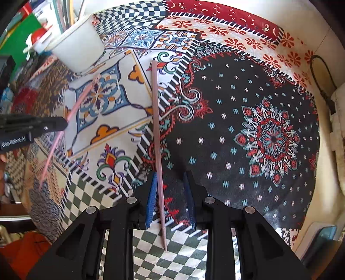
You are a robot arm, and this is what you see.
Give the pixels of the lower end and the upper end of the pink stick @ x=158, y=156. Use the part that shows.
x=166, y=250 and x=154, y=60
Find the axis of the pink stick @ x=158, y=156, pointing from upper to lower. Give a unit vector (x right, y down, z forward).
x=0.08, y=0.96, z=-0.26
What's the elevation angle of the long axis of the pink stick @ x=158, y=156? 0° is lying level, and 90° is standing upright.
0 deg
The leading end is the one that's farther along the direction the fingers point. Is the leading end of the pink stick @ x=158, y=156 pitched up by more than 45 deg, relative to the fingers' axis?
yes
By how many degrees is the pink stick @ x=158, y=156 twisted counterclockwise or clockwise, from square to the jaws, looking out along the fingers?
5 deg counterclockwise
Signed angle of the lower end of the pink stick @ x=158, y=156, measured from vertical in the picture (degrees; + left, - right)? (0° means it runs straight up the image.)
-4
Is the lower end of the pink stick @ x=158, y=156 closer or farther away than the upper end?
closer
